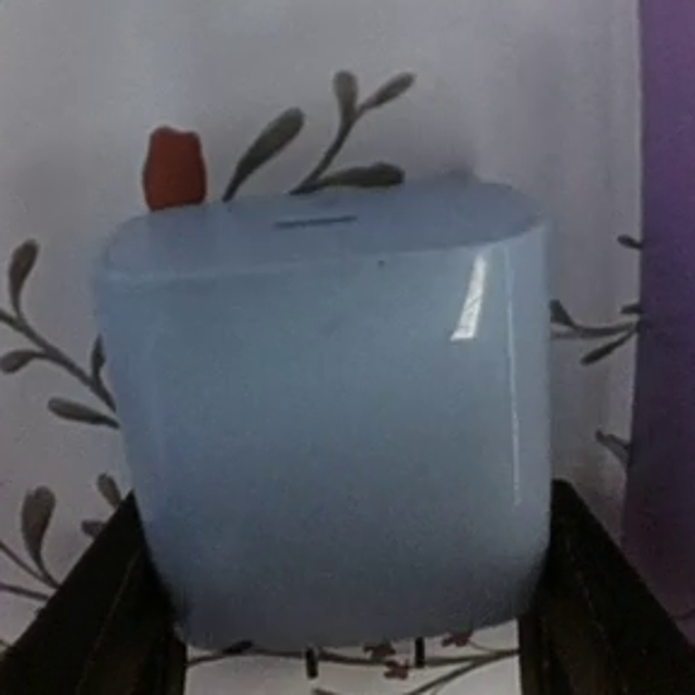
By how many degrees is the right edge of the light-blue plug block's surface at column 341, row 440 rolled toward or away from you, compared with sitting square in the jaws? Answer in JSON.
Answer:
{"direction": "away", "degrees": 3}
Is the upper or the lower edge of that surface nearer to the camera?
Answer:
Upper
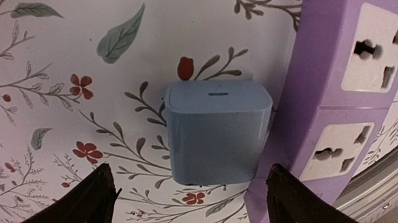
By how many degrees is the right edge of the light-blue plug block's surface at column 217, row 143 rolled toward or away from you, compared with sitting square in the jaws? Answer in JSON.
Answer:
{"direction": "none", "degrees": 0}
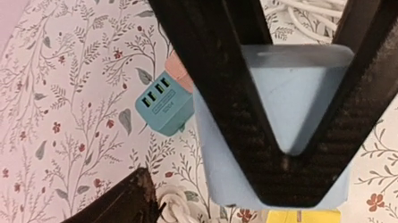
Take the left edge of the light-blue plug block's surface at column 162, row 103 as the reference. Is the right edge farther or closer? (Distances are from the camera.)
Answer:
Closer
